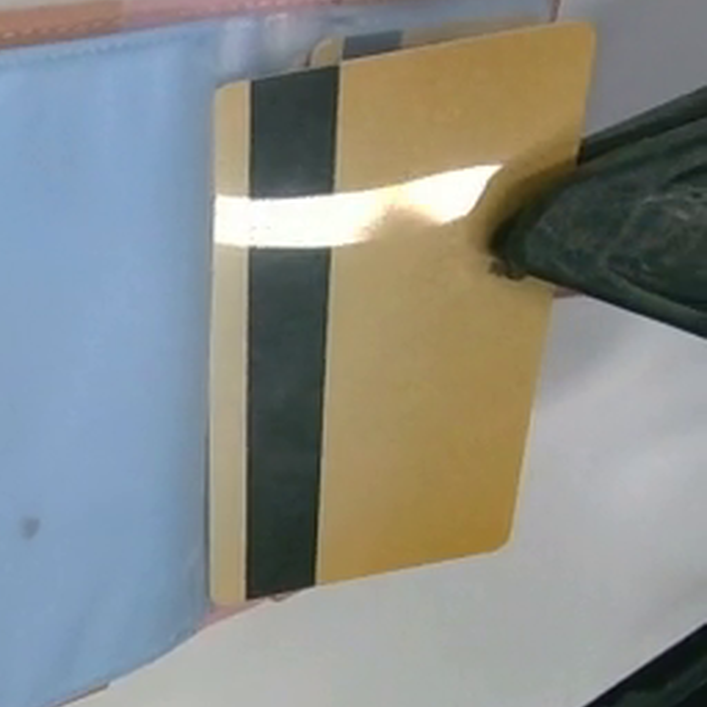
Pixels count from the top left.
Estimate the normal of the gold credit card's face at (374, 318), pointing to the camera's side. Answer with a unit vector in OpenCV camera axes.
x=0.62, y=0.27, z=-0.74

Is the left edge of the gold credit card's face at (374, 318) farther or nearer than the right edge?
nearer

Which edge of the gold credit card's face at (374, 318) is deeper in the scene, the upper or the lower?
lower

